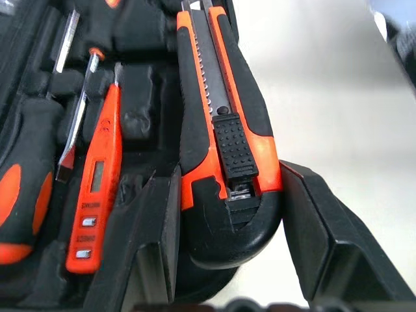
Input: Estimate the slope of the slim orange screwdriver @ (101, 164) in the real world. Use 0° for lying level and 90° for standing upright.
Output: 1 deg
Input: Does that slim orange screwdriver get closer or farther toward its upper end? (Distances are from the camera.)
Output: farther
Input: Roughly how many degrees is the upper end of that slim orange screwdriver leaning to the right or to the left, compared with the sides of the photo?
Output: right by 11 deg
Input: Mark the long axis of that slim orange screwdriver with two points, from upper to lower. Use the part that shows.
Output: (121, 63) and (81, 273)
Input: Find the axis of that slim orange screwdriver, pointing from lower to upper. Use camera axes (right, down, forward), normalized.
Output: [-0.02, -0.88, 0.47]
